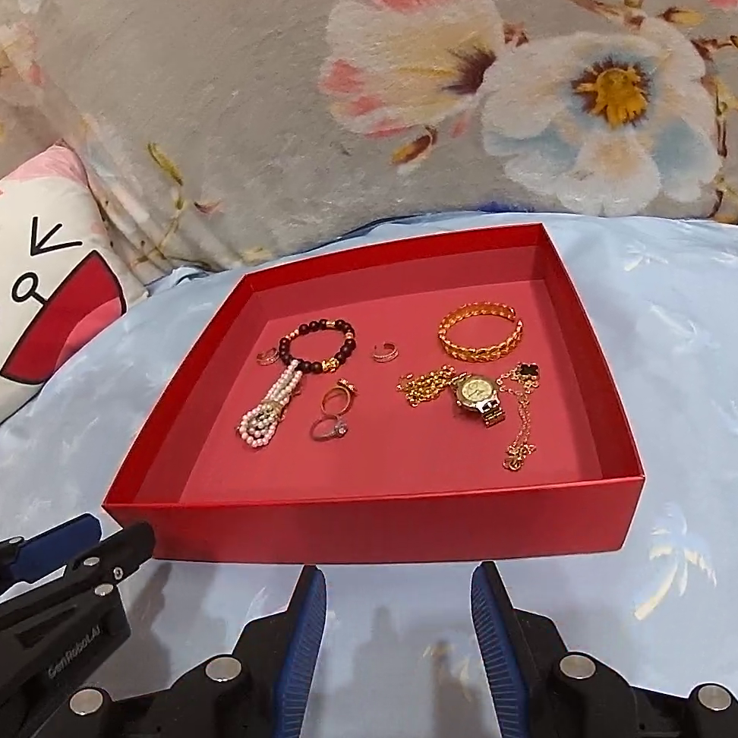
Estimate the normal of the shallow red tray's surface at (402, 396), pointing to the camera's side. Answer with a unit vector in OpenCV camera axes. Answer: (-0.26, -0.76, -0.59)
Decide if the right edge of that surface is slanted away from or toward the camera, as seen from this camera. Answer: Toward
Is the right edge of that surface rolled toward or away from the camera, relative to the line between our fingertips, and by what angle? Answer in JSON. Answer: {"direction": "toward", "degrees": 13}
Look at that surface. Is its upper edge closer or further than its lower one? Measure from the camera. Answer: Further
